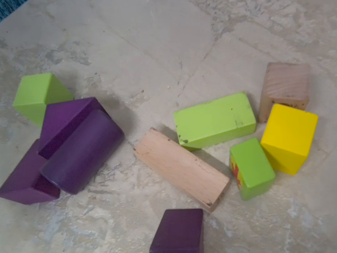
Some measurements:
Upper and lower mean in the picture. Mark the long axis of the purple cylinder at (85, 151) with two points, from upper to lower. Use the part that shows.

(111, 118) and (58, 187)

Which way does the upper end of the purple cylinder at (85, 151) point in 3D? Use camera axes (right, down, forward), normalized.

x=0.59, y=-0.76, z=0.28

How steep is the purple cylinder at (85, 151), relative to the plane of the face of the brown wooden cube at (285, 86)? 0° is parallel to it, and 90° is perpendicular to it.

2°

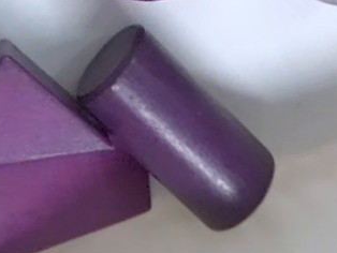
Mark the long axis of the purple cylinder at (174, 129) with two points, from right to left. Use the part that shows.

(256, 208) and (96, 55)

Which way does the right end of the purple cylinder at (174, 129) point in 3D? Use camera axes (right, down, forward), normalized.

x=0.71, y=0.63, z=0.33

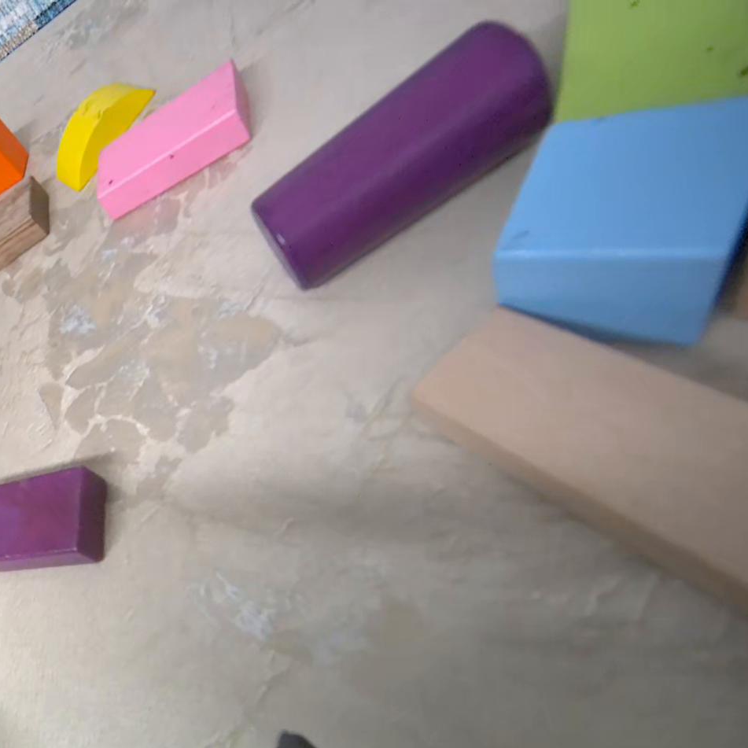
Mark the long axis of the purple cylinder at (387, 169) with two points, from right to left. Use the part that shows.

(542, 64) and (271, 247)

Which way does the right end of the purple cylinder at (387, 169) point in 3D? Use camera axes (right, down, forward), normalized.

x=0.87, y=-0.47, z=0.12

